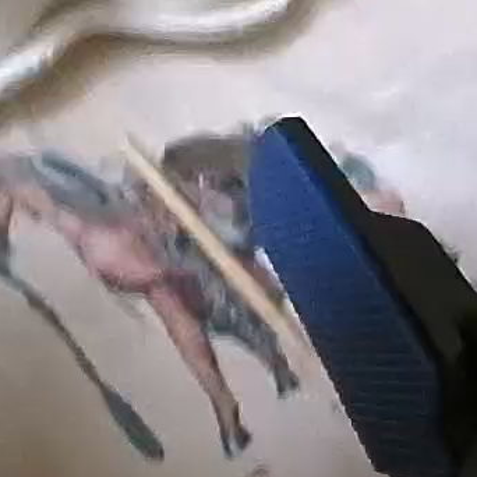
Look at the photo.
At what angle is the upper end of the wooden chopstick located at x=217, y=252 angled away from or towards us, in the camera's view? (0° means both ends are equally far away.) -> Away by 20 degrees
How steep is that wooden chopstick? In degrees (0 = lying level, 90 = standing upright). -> 1 degree
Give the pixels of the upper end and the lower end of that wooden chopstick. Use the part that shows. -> x=121, y=141 and x=312, y=361
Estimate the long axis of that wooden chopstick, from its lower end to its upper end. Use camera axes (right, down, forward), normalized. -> [-0.63, -0.71, 0.32]
